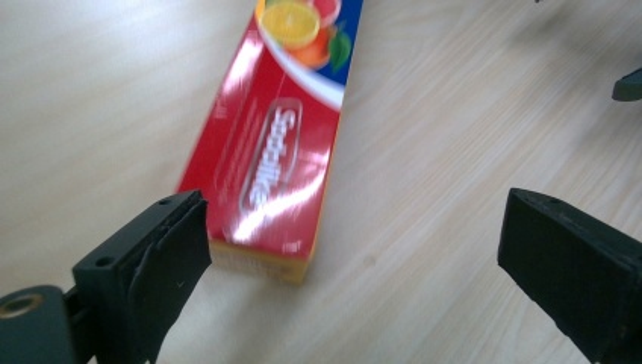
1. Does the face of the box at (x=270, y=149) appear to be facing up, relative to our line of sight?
yes
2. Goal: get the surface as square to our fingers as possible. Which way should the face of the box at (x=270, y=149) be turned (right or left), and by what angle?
turn it left by 7 deg
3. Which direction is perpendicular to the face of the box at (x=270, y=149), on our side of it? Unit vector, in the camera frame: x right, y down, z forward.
(0.09, -0.41, -0.91)
